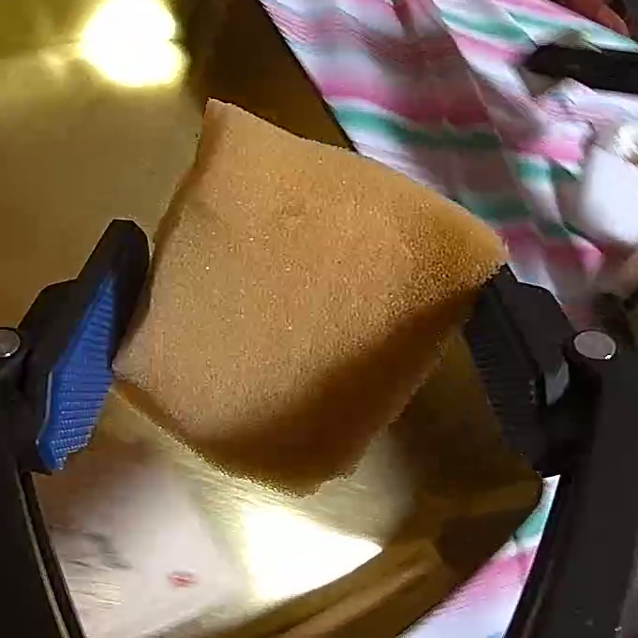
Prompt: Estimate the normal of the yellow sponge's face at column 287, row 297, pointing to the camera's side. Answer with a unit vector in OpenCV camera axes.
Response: x=-0.03, y=-0.04, z=-1.00

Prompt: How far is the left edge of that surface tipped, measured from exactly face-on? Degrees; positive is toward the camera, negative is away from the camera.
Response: -5

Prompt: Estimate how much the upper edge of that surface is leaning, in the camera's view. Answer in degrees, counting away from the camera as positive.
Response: 5

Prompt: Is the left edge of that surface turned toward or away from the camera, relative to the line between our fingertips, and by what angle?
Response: 5° away from the camera

